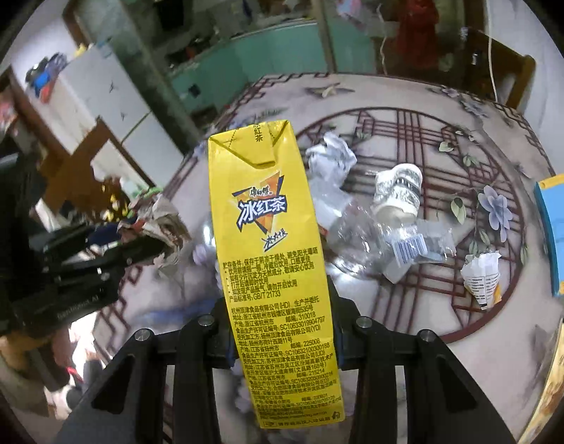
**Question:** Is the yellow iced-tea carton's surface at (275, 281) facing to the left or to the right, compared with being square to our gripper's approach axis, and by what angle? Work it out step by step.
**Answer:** Normal (right, down, forward): [-0.01, -0.14, -0.99]
Fingers: [0.00, -0.25, 0.97]
Result: 1° to the left

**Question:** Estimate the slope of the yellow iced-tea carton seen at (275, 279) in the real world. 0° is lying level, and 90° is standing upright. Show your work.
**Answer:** Ends: upper (251, 123); lower (304, 430)
Axis, lower to upper (right, down, forward): [-0.16, -0.98, 0.14]
Up: [-0.26, -0.52, -0.81]
Result: 26°

